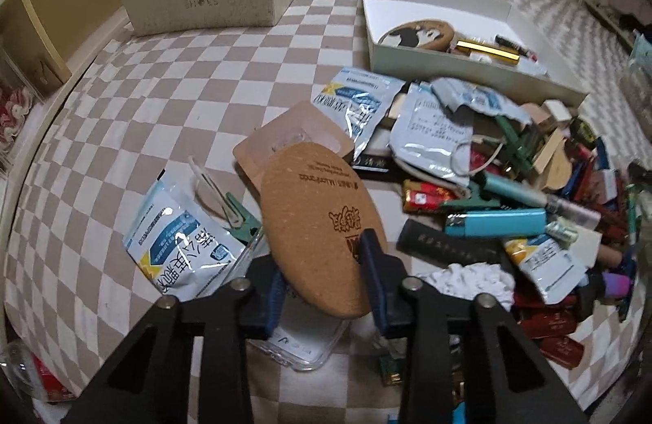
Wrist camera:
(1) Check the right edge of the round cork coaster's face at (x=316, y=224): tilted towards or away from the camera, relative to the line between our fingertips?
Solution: Away
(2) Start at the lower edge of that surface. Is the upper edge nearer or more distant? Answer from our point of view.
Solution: More distant
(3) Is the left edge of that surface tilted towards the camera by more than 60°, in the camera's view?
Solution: No
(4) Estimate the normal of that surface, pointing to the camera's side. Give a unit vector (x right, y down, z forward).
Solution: (0.70, -0.31, -0.65)
